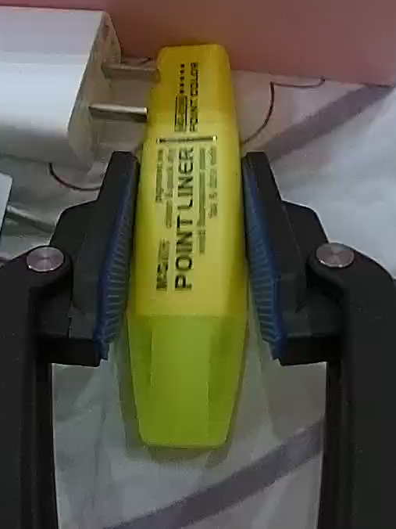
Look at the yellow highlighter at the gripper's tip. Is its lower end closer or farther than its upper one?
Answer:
Closer
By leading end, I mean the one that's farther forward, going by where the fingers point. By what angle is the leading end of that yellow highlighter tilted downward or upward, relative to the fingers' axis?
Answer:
Upward by 40°
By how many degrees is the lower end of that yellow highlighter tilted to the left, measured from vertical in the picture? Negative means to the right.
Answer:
1
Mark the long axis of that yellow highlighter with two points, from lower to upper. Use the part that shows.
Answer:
column 187, row 448 and column 191, row 44
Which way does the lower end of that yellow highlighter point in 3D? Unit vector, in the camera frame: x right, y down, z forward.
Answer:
(0.00, 0.99, -0.17)
